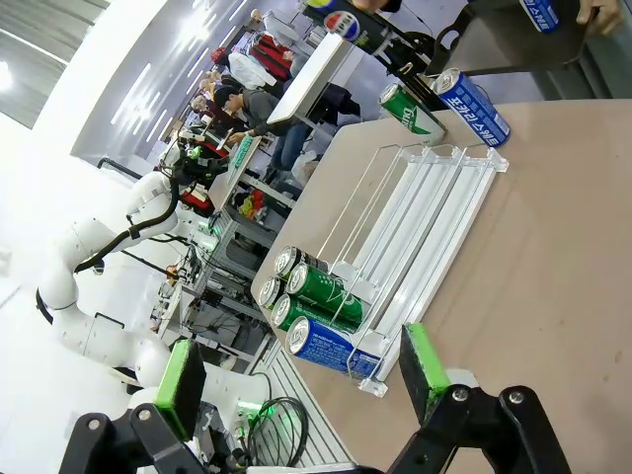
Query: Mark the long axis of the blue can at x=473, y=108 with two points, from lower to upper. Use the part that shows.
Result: x=504, y=143 and x=440, y=74
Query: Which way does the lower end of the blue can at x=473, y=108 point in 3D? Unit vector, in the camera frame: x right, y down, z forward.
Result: x=0.79, y=0.49, z=0.36
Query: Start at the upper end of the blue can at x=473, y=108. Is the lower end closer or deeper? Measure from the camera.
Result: deeper
